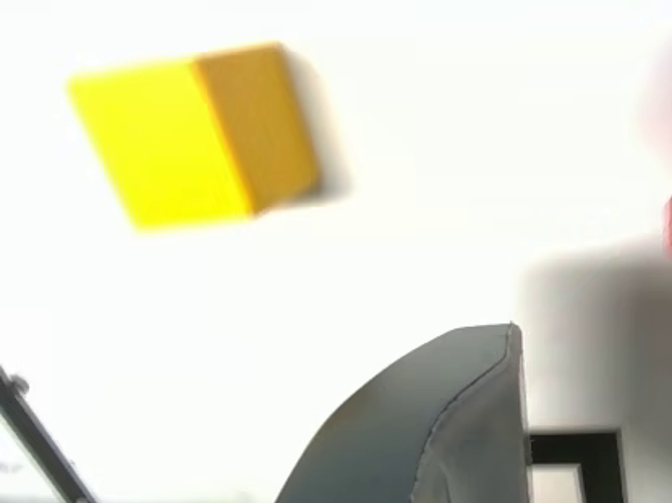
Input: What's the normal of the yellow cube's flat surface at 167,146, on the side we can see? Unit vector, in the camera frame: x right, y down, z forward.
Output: [-0.42, 0.35, -0.84]
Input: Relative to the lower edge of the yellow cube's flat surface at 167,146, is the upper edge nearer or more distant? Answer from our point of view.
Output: nearer
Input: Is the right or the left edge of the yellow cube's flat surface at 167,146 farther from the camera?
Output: left
